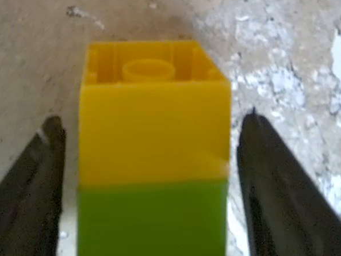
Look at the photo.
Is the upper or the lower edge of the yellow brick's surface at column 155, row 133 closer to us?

Upper.

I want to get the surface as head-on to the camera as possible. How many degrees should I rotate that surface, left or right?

Turn it 8 degrees left.

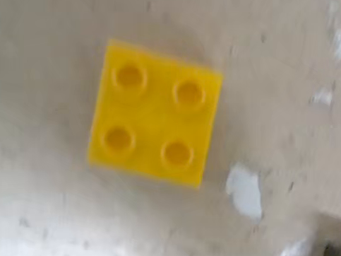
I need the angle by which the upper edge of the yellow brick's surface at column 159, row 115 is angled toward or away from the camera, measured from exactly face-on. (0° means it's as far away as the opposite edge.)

1 degree away.

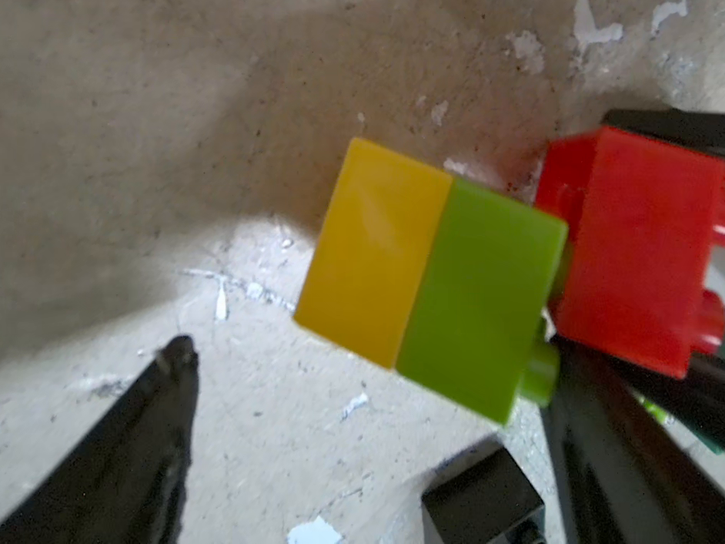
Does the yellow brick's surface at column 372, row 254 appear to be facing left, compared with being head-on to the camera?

Yes.

